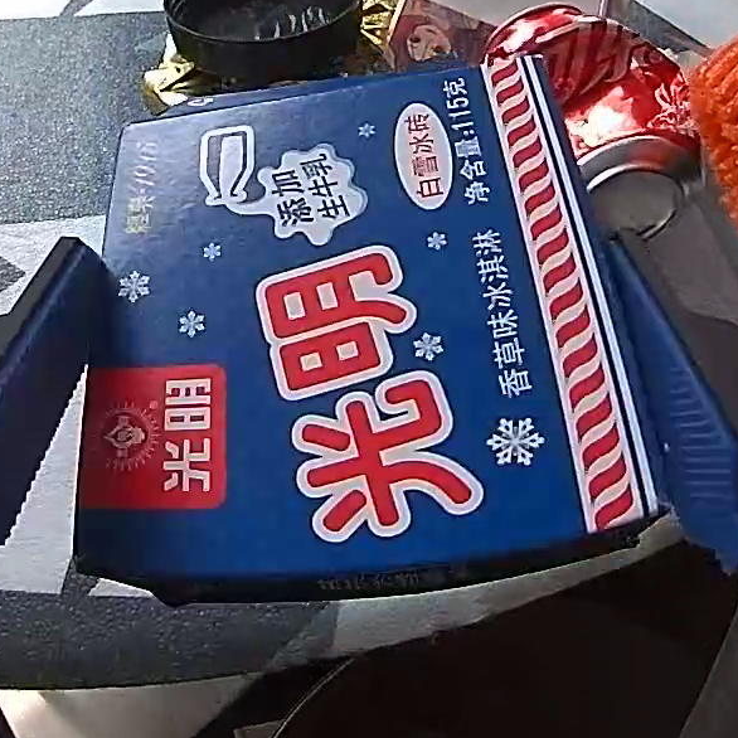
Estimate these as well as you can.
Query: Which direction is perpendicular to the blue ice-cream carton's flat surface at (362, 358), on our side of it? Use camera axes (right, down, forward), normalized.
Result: x=-0.14, y=-0.38, z=-0.91
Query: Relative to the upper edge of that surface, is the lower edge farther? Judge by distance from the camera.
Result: No.
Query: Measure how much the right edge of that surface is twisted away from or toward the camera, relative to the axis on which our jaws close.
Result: 10° toward.
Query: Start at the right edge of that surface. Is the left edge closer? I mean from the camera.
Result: No.
